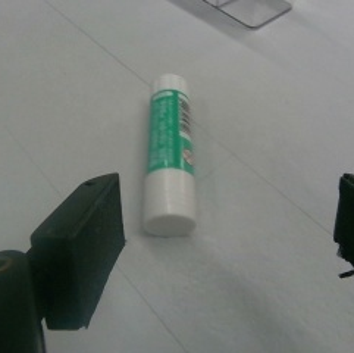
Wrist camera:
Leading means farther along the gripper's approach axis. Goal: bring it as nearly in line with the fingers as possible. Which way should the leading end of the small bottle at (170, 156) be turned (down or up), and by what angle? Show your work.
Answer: Ends: upper (168, 74); lower (171, 235)
Axis, lower to upper (right, down, forward): (-0.02, -0.85, 0.53)
Fingers: (0.07, -0.31, 0.95)
Result: turn it 40 degrees down
